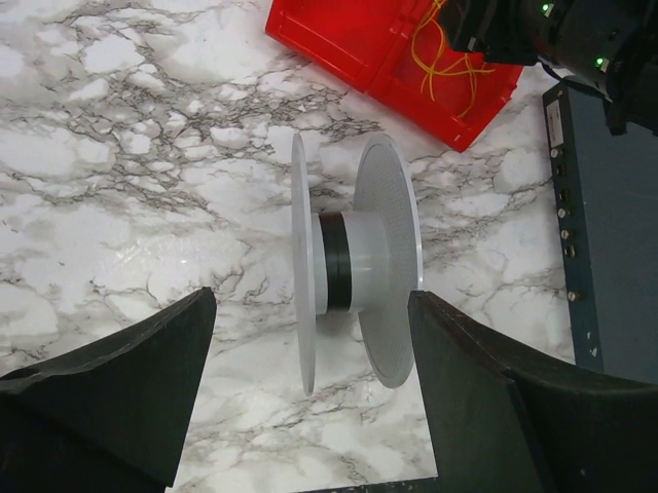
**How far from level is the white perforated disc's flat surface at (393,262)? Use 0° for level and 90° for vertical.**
89 deg

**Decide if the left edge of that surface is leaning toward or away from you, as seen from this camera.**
away

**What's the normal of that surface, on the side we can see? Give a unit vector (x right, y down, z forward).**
[-0.99, 0.04, -0.14]

